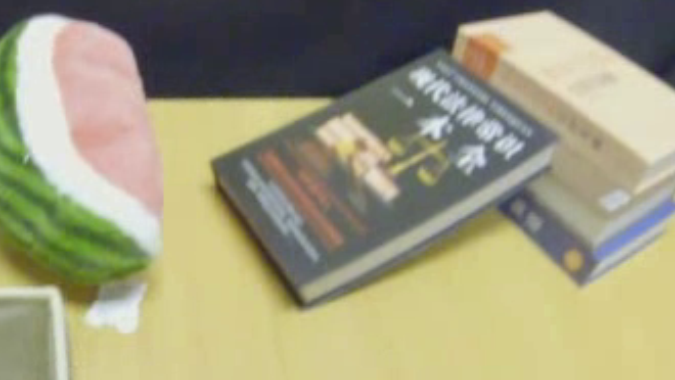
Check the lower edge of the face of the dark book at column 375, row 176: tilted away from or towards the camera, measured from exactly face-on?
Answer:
Towards
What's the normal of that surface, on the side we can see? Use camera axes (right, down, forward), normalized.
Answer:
[-0.09, -0.58, -0.81]
